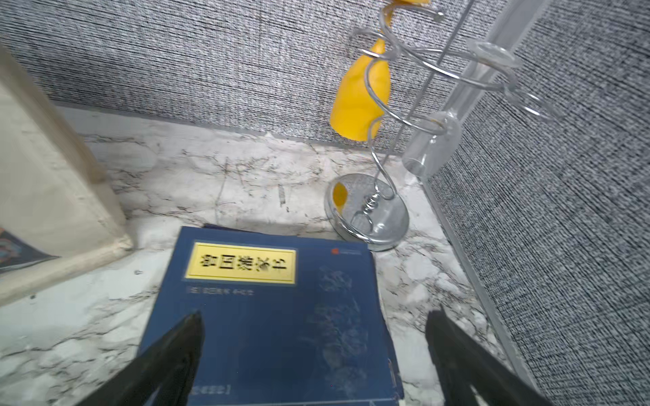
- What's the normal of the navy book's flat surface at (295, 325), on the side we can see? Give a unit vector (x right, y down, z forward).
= [0.27, -0.50, -0.82]
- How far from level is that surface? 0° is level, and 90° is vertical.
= 11 deg.
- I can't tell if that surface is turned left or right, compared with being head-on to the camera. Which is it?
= Right.
